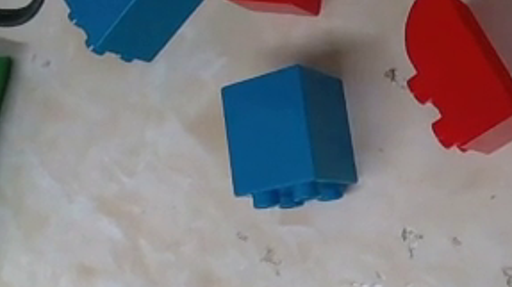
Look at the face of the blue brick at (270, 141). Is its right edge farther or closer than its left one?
Closer
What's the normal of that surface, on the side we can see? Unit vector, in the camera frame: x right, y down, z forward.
[-0.55, -0.09, -0.83]
